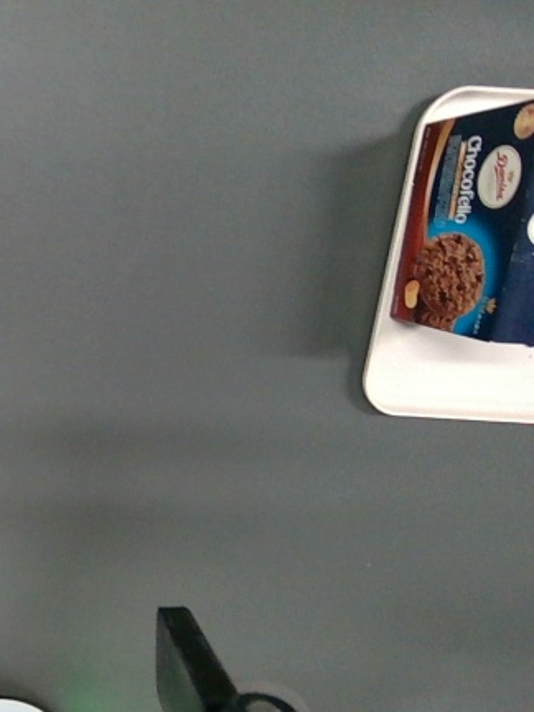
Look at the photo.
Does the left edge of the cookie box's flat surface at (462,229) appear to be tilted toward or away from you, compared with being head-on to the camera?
away
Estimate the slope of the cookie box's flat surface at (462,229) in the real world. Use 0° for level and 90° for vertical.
87°
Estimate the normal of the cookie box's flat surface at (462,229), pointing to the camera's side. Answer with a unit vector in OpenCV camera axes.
x=-0.91, y=-0.02, z=-0.42
